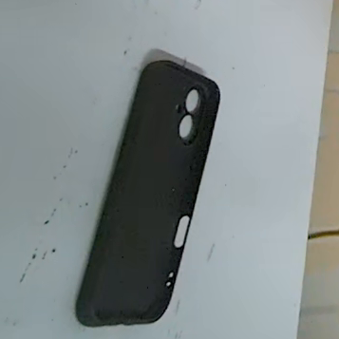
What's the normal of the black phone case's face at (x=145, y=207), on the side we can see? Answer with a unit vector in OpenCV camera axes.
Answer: x=0.83, y=0.02, z=-0.55
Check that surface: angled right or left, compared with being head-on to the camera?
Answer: right
